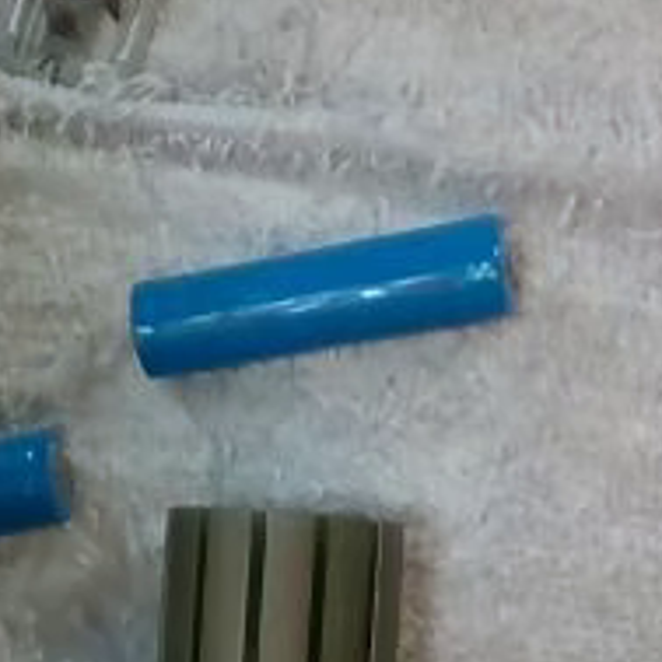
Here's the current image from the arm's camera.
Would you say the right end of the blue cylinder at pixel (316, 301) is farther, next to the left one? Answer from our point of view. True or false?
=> false
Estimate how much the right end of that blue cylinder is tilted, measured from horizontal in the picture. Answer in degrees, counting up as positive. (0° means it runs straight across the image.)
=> 11
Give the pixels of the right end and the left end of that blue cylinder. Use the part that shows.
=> (509, 265) and (132, 336)
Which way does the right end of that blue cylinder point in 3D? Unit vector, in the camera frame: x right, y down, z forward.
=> [0.97, -0.17, -0.14]
